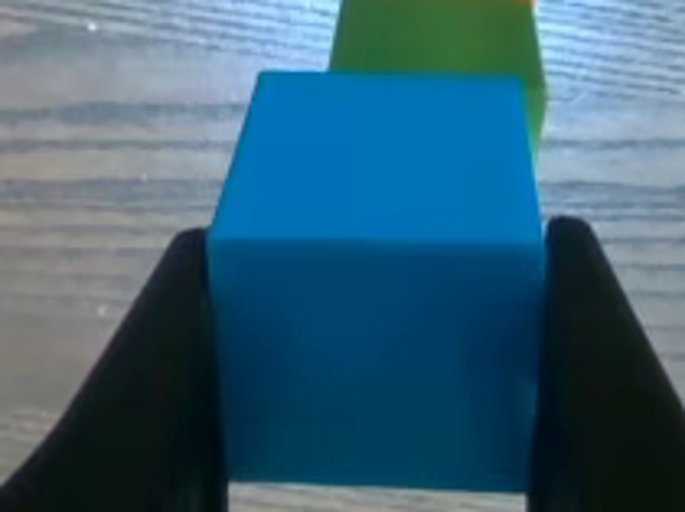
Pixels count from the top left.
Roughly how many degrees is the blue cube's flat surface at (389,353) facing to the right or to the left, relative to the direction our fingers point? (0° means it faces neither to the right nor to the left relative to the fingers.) 2 degrees left
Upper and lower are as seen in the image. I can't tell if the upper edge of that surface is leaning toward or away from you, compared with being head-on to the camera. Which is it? toward
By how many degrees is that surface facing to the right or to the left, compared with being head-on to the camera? 1 degree left
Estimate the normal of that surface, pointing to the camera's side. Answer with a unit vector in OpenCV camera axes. [-0.06, 0.49, -0.87]
